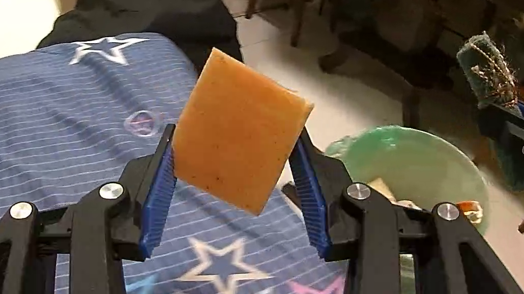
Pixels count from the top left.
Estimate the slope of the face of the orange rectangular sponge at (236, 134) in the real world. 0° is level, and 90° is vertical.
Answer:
53°
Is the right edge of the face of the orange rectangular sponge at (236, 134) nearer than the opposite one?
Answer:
Yes
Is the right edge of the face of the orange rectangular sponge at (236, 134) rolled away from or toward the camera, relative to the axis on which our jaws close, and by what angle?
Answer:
Toward by 11°
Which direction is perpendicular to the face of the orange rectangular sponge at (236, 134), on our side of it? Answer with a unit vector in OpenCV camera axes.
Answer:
x=-0.10, y=0.15, z=-0.98
